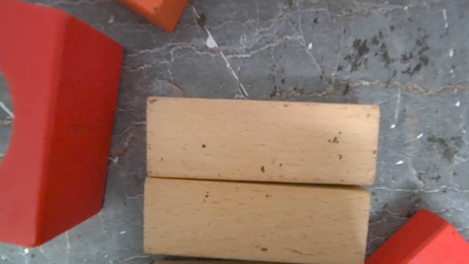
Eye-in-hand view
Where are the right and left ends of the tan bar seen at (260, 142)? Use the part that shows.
(377, 147) and (146, 138)
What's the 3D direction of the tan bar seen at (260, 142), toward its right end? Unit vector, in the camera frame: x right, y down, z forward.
[1.00, 0.03, -0.09]
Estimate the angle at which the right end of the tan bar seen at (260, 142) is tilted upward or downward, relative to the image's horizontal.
2 degrees down
